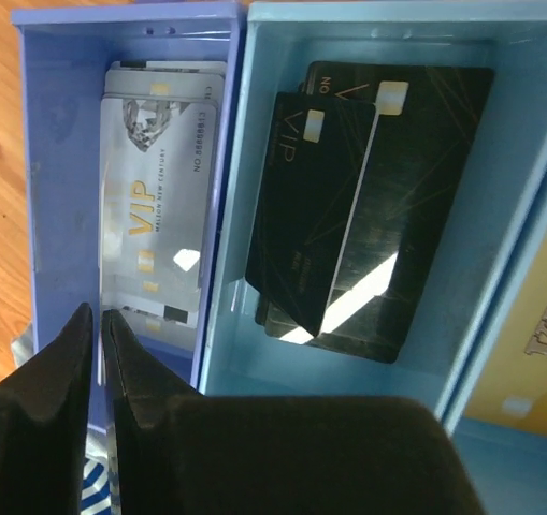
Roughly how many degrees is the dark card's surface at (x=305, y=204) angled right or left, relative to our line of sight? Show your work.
Normal (right, down, forward): (-0.78, 0.08, -0.62)
Result: Left by 48 degrees.
